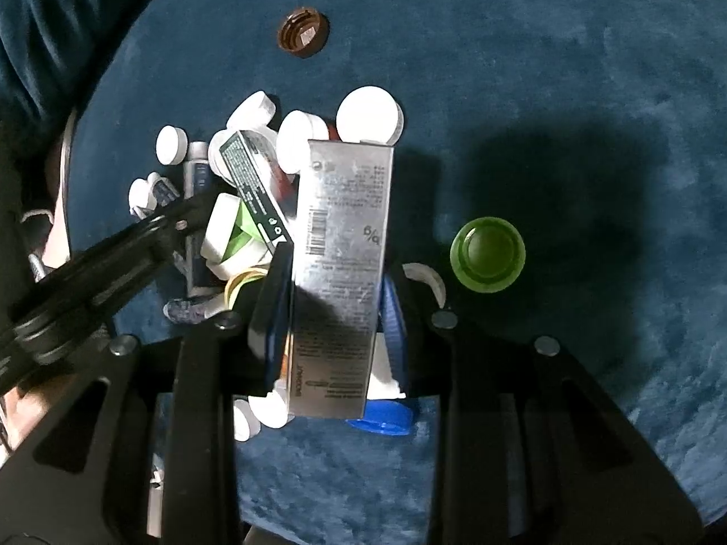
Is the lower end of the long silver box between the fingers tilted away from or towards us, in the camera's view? Away
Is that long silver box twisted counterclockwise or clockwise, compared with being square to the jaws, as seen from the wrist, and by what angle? CW by 4 degrees
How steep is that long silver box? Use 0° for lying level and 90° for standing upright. 2 degrees
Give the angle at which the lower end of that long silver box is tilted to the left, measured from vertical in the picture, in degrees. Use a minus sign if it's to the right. 5
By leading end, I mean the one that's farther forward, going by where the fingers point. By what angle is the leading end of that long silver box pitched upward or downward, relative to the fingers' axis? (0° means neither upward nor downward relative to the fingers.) Up by 73 degrees
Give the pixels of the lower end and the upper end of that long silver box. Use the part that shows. 325,419 and 347,141
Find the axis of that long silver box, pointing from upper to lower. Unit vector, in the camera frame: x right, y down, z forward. x=-0.08, y=0.97, z=0.21
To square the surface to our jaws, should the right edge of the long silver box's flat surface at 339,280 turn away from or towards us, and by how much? Turn it away from us by 3 degrees
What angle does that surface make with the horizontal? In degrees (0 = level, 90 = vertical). 27 degrees
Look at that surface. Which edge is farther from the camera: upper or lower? Lower
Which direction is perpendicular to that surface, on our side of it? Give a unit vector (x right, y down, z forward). x=0.04, y=0.22, z=-0.98
